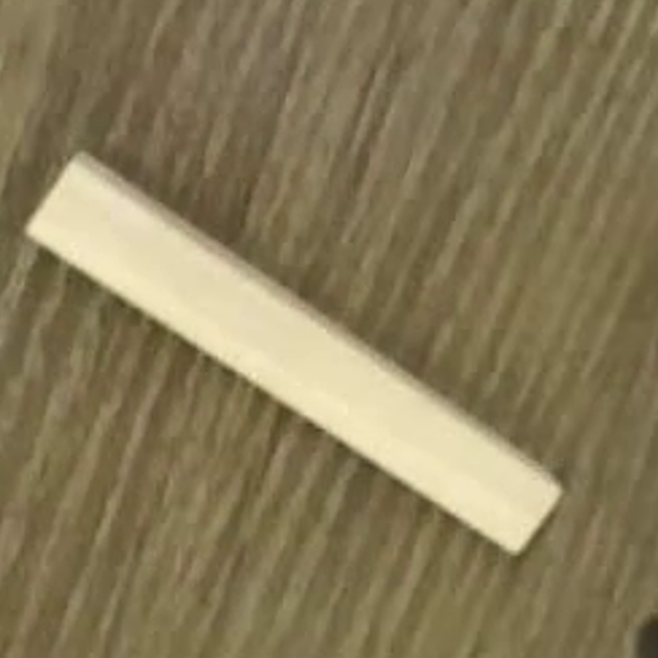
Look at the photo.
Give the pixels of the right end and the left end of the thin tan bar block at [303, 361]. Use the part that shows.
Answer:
[545, 527] and [49, 188]
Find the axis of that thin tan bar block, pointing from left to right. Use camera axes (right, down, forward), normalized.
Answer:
x=0.82, y=0.57, z=0.10
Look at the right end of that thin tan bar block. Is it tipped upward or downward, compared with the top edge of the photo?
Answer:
downward
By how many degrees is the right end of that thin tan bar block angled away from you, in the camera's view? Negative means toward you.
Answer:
6
